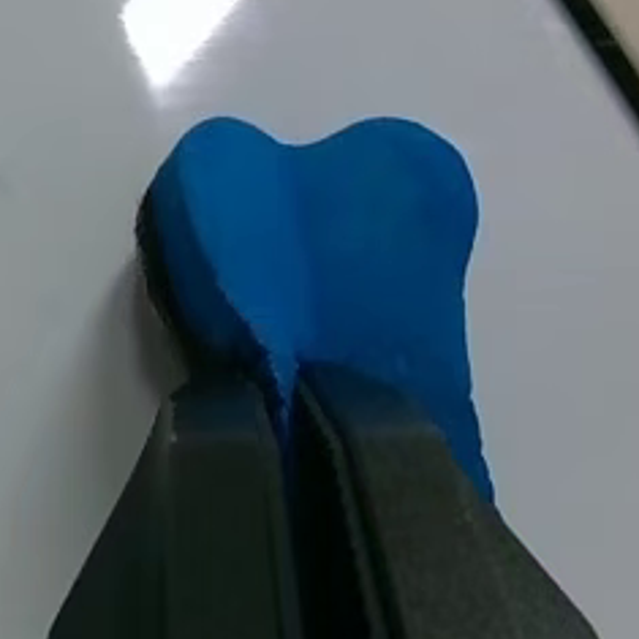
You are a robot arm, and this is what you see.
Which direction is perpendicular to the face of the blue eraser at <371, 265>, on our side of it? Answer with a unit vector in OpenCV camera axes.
(0.32, -0.35, -0.88)

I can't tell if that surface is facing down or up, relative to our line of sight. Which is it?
Up.

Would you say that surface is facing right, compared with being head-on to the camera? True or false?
True.

